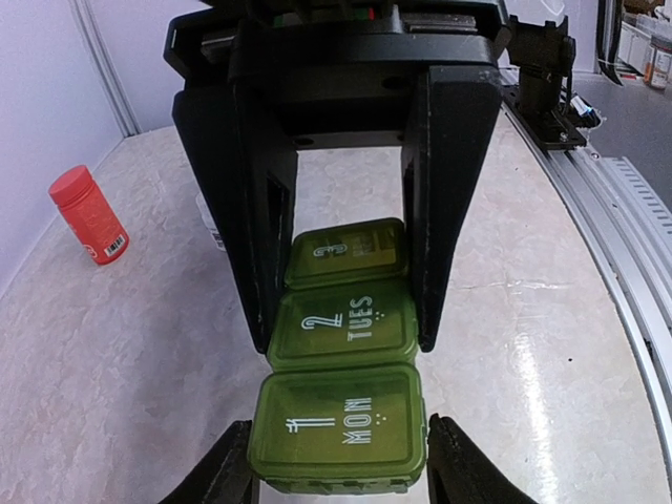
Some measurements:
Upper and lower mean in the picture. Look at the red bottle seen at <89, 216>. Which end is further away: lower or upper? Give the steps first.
Ends: lower <117, 258>; upper <63, 174>
Axis, upper to lower (right, down, forward): x=0.18, y=0.72, z=0.67
Result: lower
